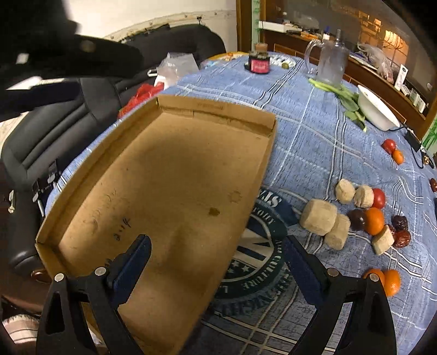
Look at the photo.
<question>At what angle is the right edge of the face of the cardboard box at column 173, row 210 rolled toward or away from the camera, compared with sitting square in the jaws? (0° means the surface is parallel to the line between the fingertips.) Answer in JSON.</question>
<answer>{"direction": "toward", "degrees": 1}</answer>
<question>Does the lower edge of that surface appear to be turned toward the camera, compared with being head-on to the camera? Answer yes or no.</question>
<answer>Yes</answer>
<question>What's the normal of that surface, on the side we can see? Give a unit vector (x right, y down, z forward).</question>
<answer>(-0.01, -0.58, -0.81)</answer>
